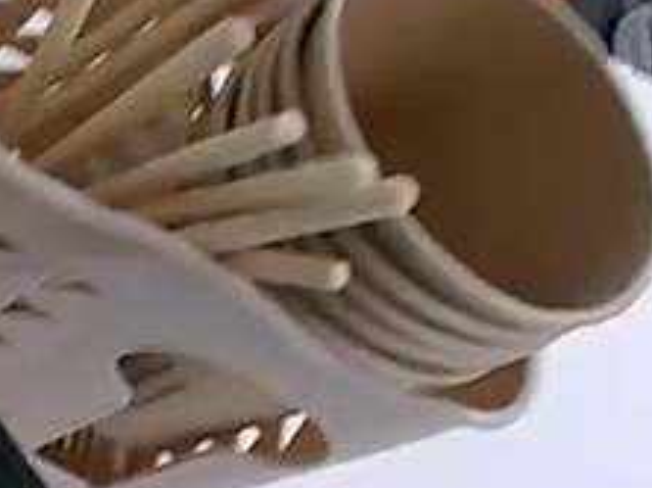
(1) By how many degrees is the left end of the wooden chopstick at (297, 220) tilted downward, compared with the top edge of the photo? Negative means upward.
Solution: 12
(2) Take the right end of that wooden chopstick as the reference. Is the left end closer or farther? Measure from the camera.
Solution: farther
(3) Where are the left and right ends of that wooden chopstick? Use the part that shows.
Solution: (182, 245) and (418, 195)
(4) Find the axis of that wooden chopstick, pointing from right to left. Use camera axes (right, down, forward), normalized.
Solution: x=-0.84, y=0.18, z=0.51
